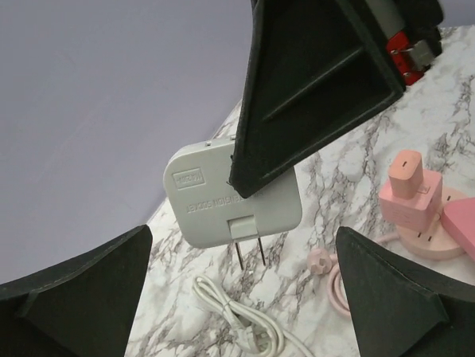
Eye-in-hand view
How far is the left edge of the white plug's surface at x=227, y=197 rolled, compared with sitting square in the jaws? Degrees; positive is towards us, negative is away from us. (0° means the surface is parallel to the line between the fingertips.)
2
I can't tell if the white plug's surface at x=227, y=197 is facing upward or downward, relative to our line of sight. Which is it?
down
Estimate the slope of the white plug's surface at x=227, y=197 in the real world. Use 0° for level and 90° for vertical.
65 degrees
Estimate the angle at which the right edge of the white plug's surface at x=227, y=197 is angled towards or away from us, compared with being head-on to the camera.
3 degrees towards
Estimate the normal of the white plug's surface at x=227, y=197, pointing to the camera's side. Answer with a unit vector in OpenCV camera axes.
[-0.02, 0.35, -0.94]
